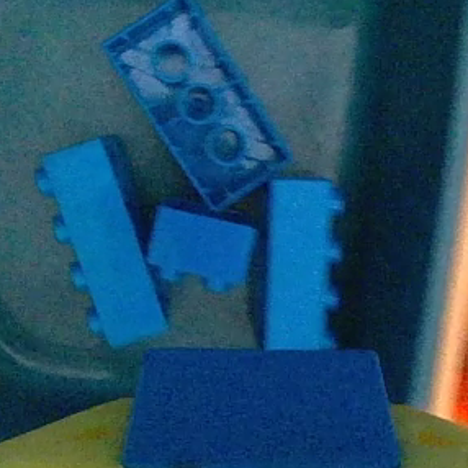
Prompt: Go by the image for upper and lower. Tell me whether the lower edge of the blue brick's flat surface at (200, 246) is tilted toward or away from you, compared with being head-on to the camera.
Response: away

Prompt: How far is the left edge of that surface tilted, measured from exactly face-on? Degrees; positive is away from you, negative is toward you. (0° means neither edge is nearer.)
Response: -3

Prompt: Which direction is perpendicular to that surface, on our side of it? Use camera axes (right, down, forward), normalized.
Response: (0.10, 0.20, -0.98)

